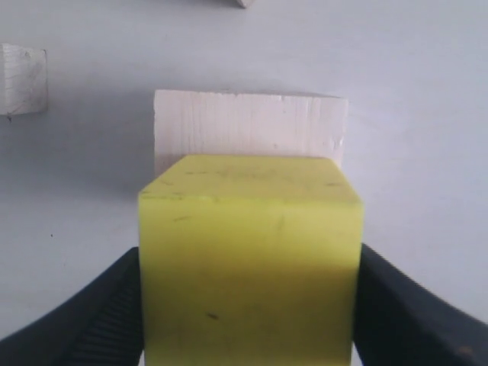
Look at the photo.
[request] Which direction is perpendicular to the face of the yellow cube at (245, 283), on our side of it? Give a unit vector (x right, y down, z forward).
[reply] (-0.04, 0.20, -0.98)
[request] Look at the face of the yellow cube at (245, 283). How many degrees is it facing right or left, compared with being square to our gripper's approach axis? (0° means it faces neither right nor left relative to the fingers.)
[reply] left by 3°
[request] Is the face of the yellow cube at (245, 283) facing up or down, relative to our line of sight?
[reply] down
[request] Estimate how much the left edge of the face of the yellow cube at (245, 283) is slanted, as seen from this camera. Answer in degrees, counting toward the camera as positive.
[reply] -2
